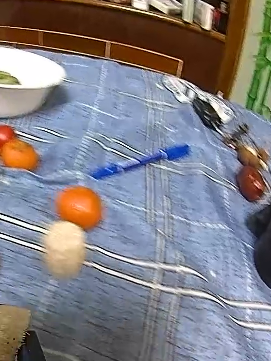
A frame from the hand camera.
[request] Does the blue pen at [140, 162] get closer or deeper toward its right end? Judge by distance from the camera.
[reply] deeper
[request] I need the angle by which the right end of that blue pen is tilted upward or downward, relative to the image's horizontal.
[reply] 16° up
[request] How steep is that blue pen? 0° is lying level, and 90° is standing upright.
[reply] 1°
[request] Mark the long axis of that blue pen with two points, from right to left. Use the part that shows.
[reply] [190, 148] and [90, 177]
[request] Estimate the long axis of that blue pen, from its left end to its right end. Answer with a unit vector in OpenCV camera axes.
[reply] (0.74, -0.25, 0.62)
